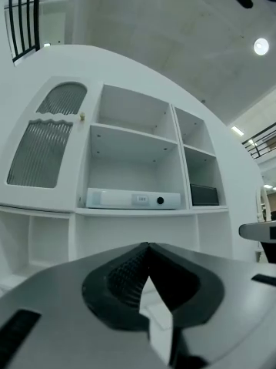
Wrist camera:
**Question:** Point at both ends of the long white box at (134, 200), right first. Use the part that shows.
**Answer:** (181, 201) and (86, 197)

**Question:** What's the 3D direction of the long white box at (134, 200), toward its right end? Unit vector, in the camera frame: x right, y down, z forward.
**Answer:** x=0.96, y=0.08, z=0.27

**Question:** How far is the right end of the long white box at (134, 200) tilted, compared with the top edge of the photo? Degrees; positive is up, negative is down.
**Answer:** -2

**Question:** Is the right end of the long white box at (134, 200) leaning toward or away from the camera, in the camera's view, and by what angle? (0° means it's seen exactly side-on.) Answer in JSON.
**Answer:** {"direction": "away", "degrees": 17}

